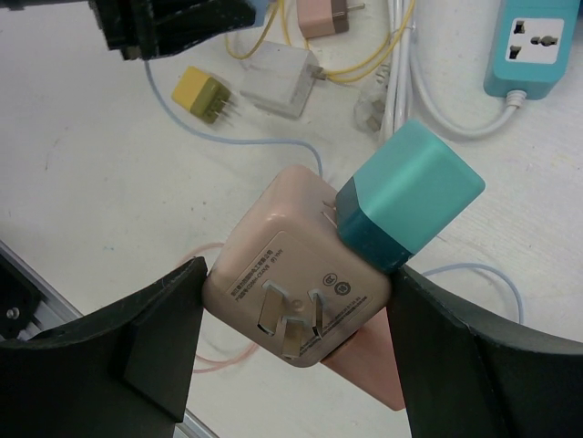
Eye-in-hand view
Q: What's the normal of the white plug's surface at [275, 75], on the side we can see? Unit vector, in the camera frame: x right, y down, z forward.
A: [-0.34, -0.06, -0.94]
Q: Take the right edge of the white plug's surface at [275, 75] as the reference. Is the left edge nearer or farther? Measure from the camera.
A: farther
